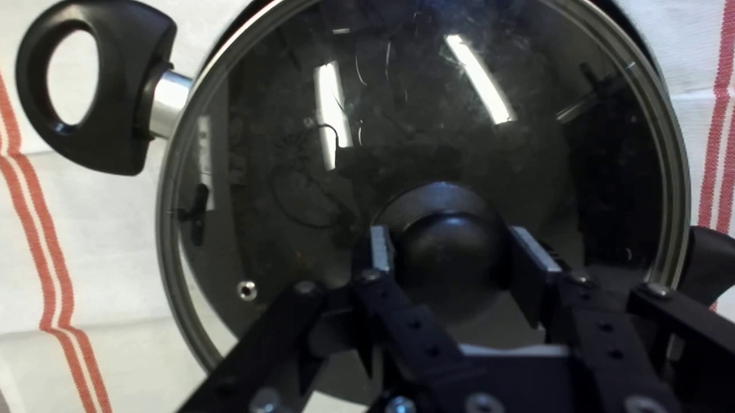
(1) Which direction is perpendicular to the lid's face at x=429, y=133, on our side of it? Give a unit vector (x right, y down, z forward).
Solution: (0.02, 0.21, -0.98)
